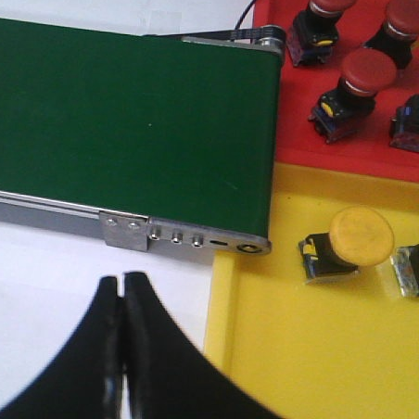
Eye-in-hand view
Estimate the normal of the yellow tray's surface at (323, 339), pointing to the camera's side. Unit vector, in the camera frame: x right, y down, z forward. x=0.12, y=-0.37, z=-0.92
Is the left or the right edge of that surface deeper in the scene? right
